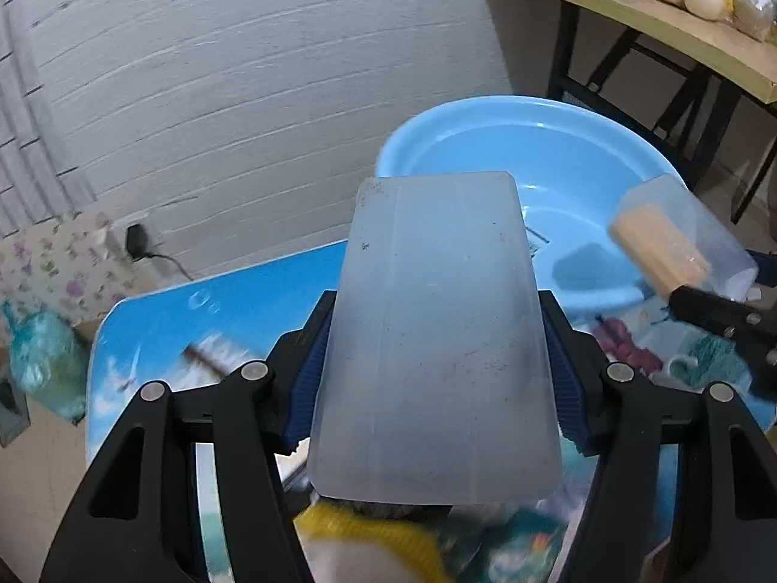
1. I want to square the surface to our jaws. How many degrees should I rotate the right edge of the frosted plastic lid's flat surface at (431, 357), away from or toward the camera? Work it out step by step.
Normal (right, down, forward): (-0.14, -0.51, -0.85)
Line between the fingertips: (0.99, 0.02, -0.11)
Result: Turn it 3° away from the camera
